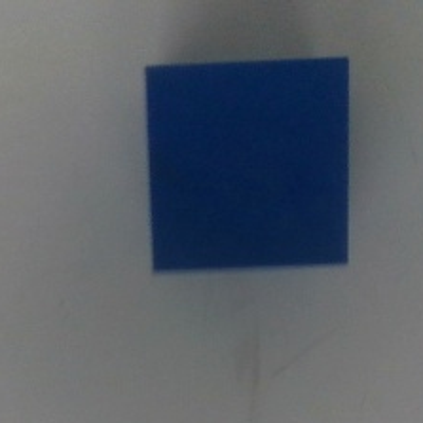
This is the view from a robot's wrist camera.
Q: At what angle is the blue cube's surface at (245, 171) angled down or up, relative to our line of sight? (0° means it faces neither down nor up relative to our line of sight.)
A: Up by 5 degrees
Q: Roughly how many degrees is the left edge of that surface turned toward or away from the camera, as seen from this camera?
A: Toward by 4 degrees
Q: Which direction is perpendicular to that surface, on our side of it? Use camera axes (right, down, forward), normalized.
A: x=0.04, y=-0.04, z=-1.00
